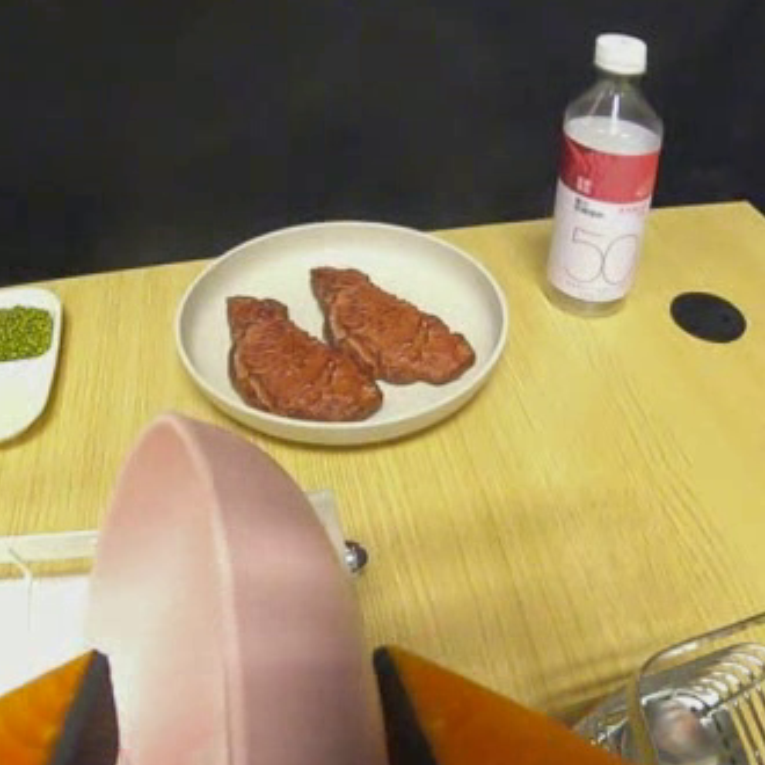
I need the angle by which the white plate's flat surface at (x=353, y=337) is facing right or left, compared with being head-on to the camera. Left by 3°.
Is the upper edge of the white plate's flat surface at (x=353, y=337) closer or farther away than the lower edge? Farther away.
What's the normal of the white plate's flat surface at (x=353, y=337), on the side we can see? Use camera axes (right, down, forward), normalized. x=-0.01, y=-0.72, z=-0.69
